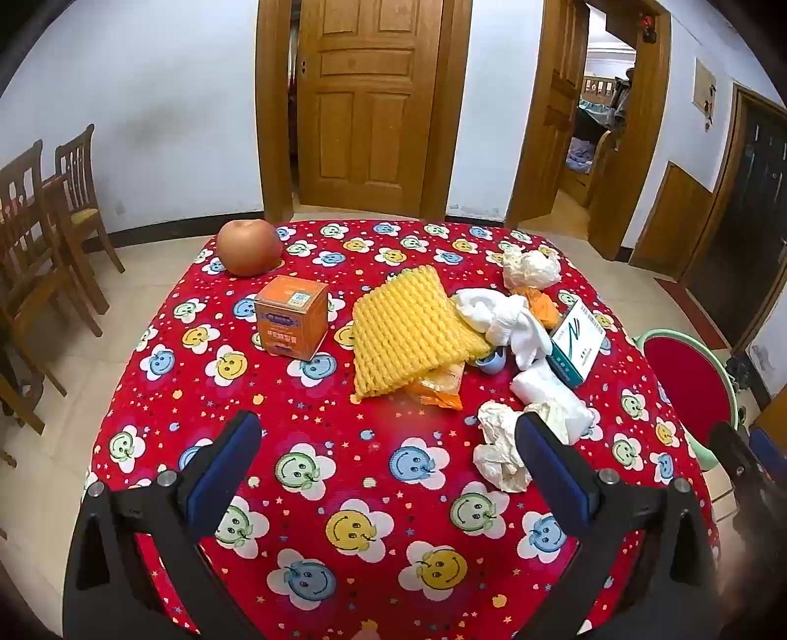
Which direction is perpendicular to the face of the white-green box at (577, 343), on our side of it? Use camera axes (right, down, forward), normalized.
[0.29, -0.51, -0.81]
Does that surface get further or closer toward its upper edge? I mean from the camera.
Further
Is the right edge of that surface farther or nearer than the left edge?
Farther
